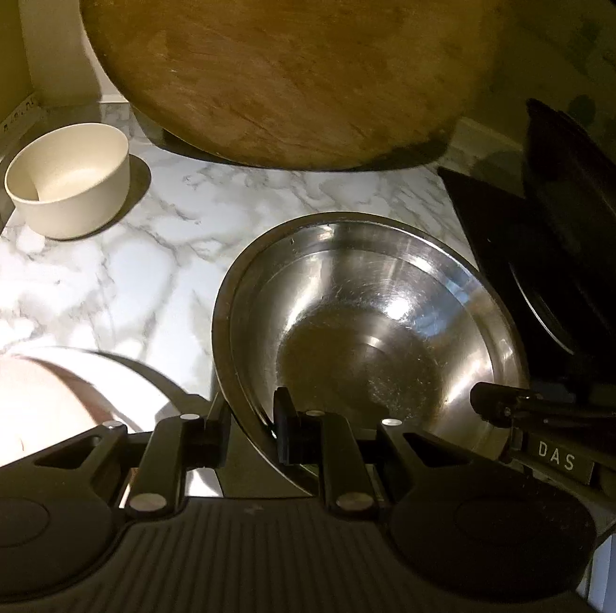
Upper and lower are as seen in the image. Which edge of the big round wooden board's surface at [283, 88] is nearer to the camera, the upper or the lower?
upper

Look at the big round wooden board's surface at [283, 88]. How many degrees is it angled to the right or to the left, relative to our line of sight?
right by 12 deg

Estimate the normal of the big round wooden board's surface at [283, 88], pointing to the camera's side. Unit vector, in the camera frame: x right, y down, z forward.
[0.18, 0.89, -0.43]

